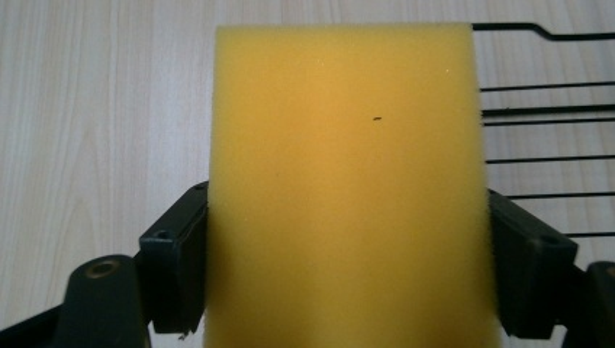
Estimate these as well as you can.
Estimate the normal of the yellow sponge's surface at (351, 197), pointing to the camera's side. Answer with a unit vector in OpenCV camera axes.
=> [-0.01, -0.08, -1.00]
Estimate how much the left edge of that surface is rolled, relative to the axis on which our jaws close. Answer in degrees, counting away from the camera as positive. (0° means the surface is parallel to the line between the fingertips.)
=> 1
